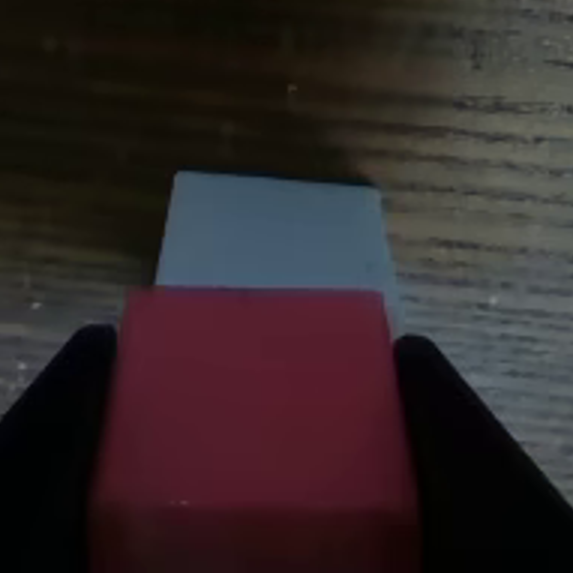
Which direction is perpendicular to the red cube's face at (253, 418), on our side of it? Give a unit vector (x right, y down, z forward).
(0.05, -0.73, -0.69)
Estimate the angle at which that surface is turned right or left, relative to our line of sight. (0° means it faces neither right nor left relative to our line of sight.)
2 deg right
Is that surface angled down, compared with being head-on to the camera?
No
